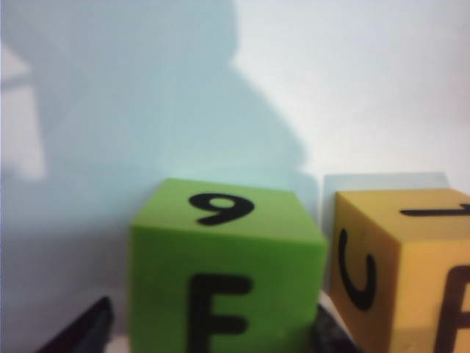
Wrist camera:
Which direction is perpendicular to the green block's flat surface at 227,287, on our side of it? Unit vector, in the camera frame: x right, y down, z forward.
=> [0.00, 0.21, -0.98]
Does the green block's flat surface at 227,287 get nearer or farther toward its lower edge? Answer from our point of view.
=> farther
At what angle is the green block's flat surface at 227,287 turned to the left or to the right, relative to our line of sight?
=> 1° to the left
